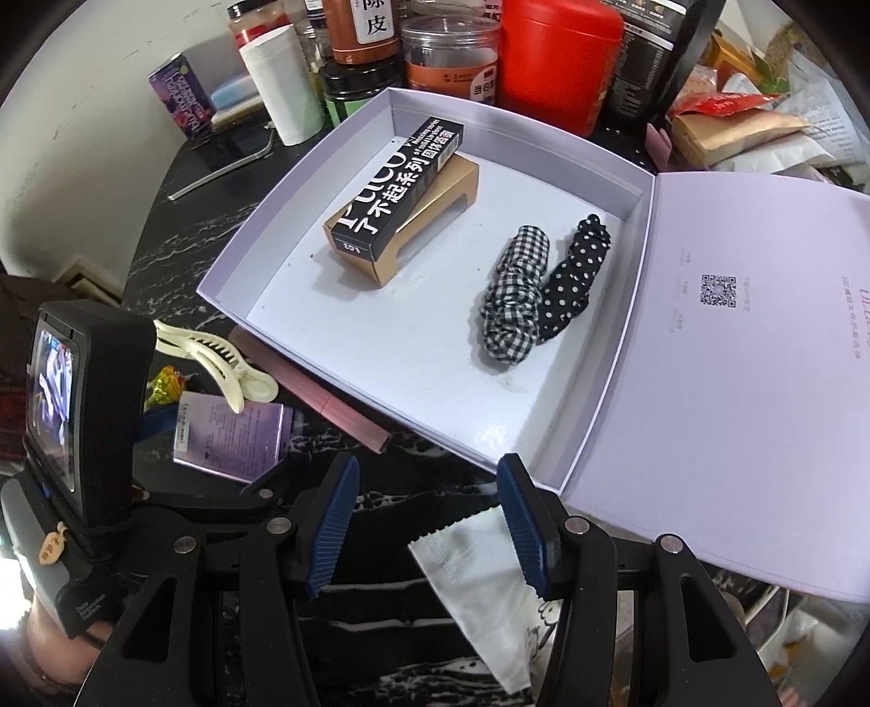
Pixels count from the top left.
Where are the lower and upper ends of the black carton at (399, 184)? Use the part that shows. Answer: (349, 255) and (453, 119)
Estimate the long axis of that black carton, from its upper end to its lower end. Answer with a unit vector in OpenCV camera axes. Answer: [-0.43, 0.87, -0.25]
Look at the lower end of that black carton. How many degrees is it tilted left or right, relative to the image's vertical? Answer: left by 38°
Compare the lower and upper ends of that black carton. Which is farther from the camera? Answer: the upper end
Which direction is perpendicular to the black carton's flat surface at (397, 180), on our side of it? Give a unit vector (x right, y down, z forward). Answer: [-0.01, -0.29, -0.96]
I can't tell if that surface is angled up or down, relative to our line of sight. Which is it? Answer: up
